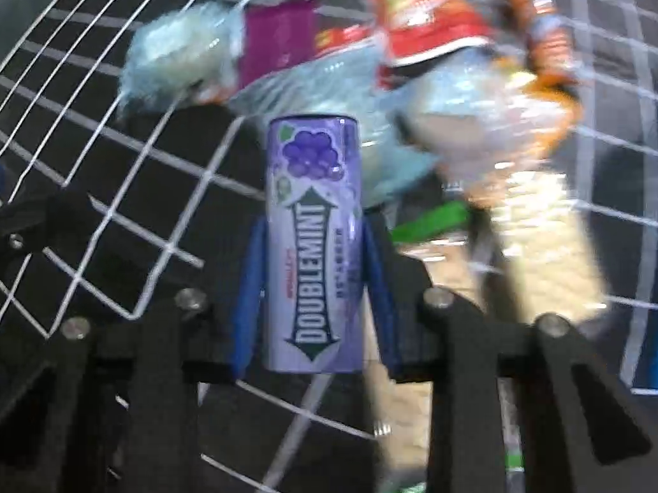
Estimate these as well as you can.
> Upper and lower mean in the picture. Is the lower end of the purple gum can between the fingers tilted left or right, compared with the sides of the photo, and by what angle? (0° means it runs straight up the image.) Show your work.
Ends: lower column 315, row 373; upper column 309, row 115
Result: Right by 1 deg
